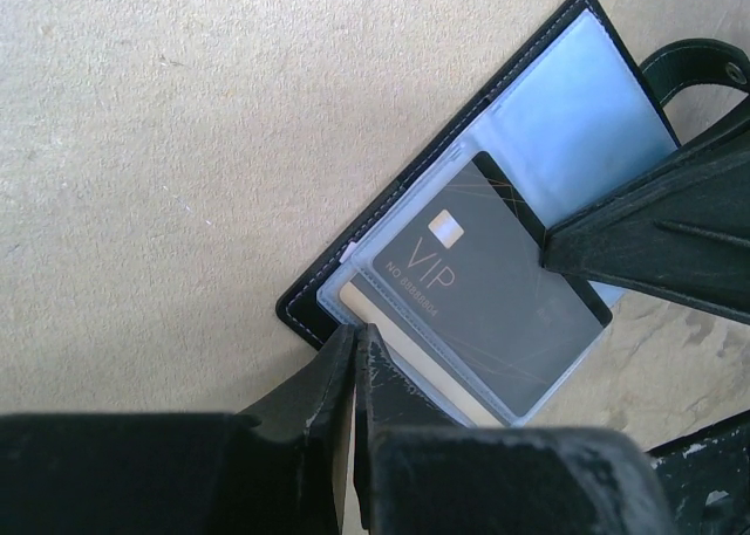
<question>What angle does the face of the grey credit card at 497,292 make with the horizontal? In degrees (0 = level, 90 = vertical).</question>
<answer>3 deg</answer>
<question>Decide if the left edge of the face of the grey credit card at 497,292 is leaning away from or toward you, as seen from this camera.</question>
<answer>toward</answer>
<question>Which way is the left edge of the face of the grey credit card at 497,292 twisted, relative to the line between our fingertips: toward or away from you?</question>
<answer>toward</answer>
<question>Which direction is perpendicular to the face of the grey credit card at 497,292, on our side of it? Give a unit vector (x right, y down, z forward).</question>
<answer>(0.32, 0.15, -0.93)</answer>
